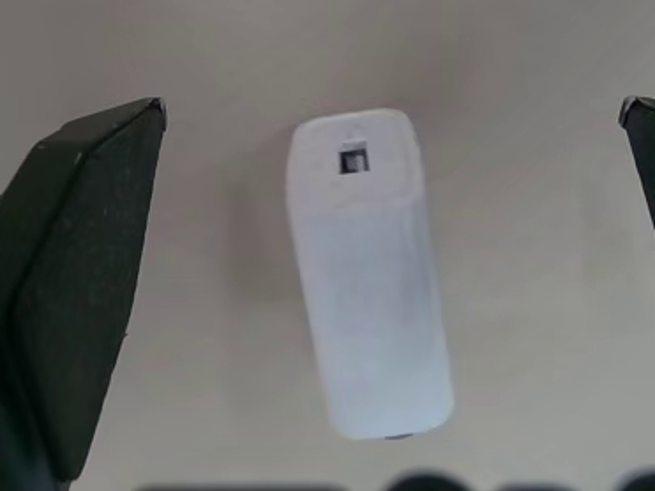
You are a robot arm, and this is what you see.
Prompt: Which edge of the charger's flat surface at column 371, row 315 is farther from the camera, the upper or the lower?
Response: the lower edge

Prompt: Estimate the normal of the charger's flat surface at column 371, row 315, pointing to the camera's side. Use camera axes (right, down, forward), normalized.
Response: [0.00, 0.44, -0.90]

